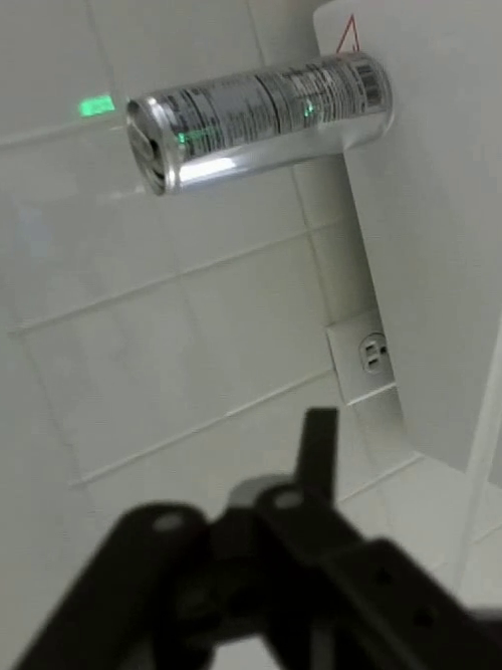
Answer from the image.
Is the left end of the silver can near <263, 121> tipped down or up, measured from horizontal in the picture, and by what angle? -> 12° down.
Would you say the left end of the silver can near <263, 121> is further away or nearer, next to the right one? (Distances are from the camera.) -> Nearer.
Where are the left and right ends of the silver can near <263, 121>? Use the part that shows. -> <132, 150> and <391, 93>
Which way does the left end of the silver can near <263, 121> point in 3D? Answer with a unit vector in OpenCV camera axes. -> x=-0.88, y=0.32, z=-0.34
